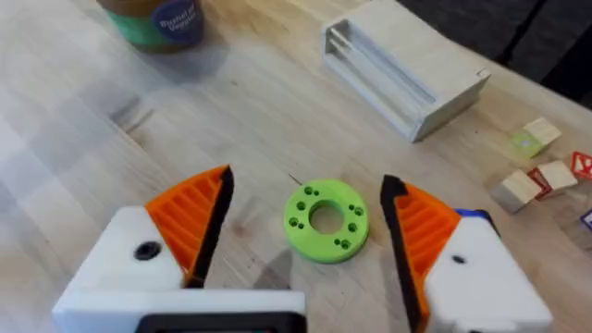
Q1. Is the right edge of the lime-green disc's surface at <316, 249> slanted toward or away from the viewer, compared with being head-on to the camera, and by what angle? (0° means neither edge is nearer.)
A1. 0°

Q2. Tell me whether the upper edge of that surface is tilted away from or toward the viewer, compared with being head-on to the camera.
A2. away from the viewer

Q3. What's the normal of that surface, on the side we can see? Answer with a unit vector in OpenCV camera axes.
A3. x=-0.05, y=-0.45, z=-0.89

